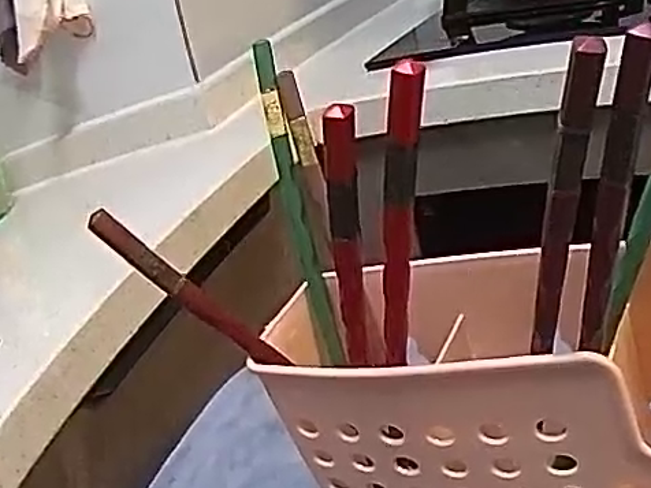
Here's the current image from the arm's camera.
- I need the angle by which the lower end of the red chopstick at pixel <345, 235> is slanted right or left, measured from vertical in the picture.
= Right by 5 degrees.
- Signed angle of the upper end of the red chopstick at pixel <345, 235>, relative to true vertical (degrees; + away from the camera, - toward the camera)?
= -16
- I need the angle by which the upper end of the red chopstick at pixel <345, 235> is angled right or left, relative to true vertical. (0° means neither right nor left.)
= Right by 11 degrees.
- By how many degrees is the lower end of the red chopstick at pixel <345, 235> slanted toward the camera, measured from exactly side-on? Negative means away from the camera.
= -38
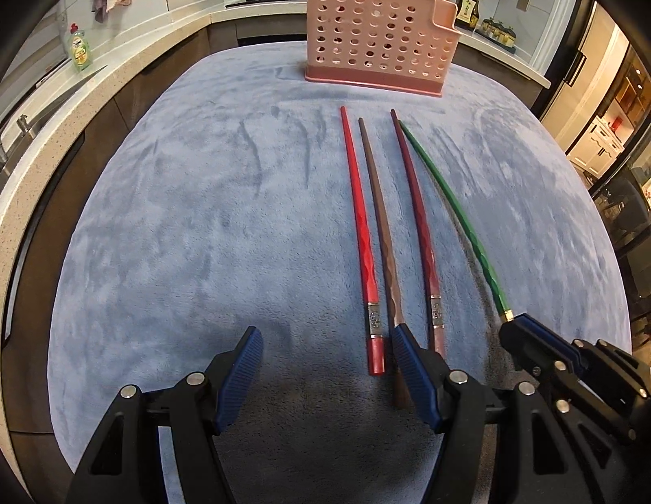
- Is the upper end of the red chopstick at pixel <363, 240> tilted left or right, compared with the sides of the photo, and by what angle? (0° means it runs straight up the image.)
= Left by 7 degrees.
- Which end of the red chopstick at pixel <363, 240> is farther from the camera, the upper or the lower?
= The upper end.
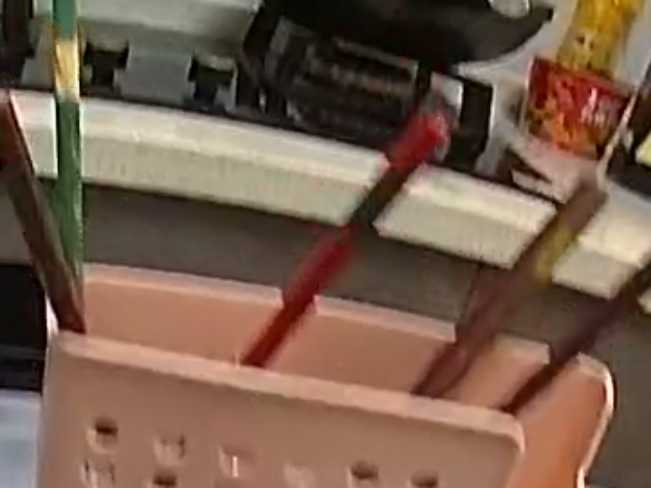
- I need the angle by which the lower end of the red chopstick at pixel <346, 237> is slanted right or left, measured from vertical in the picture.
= Left by 38 degrees.
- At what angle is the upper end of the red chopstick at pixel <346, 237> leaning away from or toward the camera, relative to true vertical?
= 0 degrees.
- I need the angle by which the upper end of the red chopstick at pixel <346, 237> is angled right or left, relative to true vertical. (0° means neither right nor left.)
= Right by 19 degrees.
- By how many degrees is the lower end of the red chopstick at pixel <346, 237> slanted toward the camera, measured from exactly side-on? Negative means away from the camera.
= -16
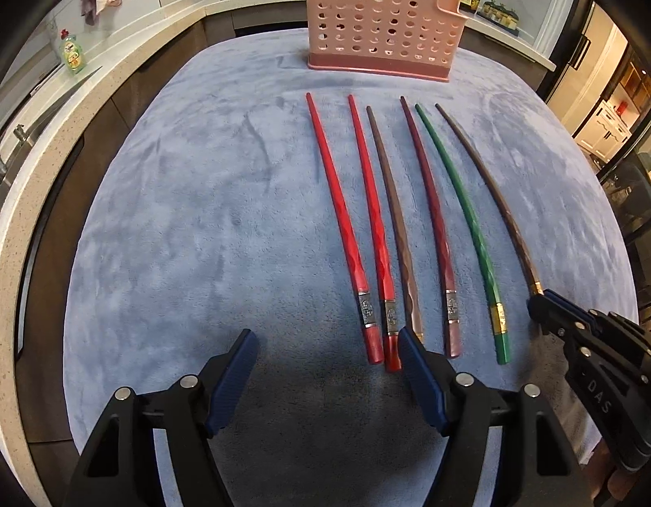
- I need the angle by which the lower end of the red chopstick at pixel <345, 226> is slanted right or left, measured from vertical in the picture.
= Right by 14 degrees.
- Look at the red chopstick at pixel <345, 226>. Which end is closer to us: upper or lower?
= The lower end.
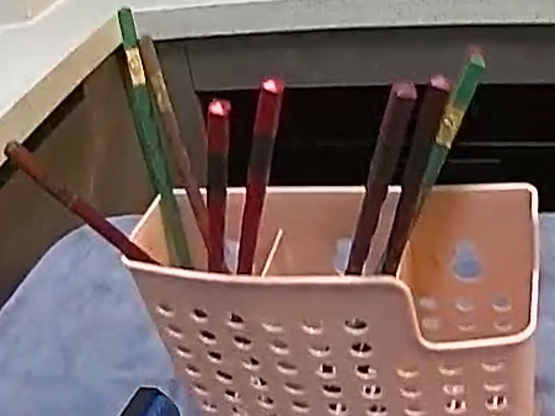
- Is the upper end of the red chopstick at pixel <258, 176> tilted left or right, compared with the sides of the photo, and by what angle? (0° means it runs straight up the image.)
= Right by 9 degrees.
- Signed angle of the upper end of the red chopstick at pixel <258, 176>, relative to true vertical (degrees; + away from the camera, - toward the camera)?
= -14
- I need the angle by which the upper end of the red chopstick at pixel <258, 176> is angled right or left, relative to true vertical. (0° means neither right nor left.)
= Right by 17 degrees.
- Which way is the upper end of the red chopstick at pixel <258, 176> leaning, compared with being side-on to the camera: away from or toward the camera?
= Toward the camera.
